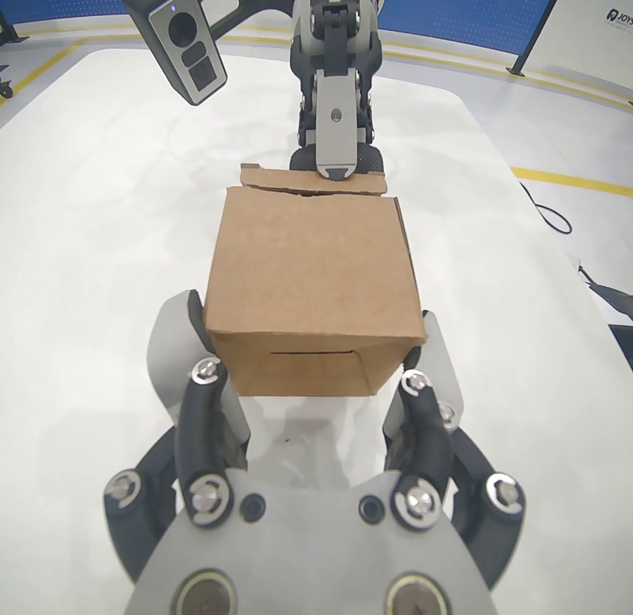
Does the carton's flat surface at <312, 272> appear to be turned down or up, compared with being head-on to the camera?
Up

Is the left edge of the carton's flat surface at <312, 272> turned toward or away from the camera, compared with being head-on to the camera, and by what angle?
3 degrees toward the camera

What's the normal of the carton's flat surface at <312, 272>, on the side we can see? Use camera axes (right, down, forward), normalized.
[0.05, -0.53, -0.84]

